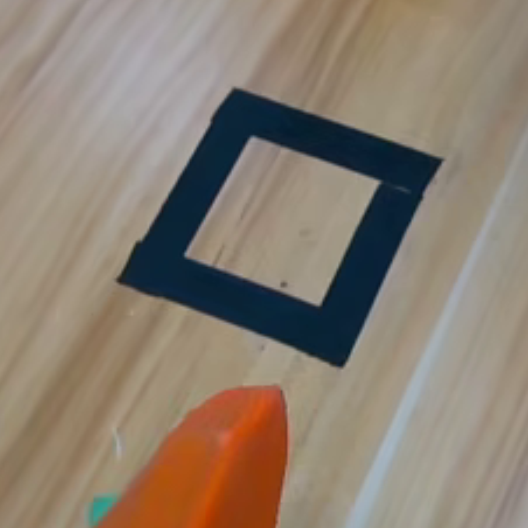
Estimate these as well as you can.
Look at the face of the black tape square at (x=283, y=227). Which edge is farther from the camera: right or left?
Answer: left
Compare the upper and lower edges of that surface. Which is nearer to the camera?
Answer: lower
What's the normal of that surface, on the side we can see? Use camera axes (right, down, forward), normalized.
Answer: (-0.24, -0.44, -0.86)
